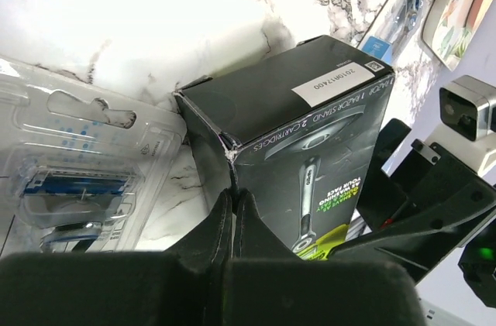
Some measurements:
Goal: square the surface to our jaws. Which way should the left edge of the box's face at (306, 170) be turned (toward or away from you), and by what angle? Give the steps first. Normal (right, down, forward): x=0.51, y=0.59, z=-0.63
Line between the fingertips: x=1.00, y=0.00, z=-0.01
Result: Turn it away from me by 31°.
